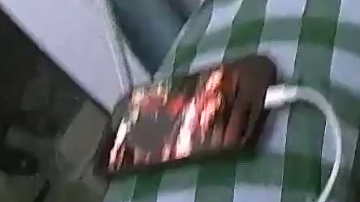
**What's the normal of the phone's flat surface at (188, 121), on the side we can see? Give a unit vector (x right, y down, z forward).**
[-0.61, -0.59, -0.53]

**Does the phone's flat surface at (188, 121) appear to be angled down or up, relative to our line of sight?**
Up.

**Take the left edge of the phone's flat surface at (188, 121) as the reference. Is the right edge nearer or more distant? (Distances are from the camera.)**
Nearer.

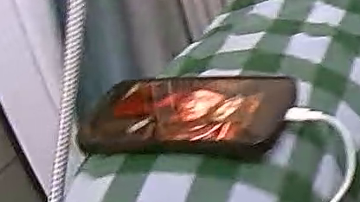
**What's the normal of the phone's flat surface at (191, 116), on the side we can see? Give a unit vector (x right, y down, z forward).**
[-0.25, -0.81, -0.52]

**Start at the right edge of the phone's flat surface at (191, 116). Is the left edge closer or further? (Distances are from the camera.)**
Further.

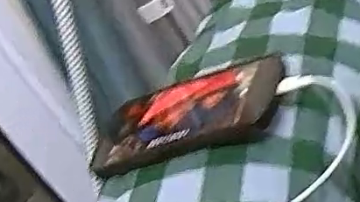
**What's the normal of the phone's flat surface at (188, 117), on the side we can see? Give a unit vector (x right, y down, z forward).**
[-0.50, -0.74, -0.45]

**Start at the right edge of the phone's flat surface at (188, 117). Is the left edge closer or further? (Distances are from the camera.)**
Further.

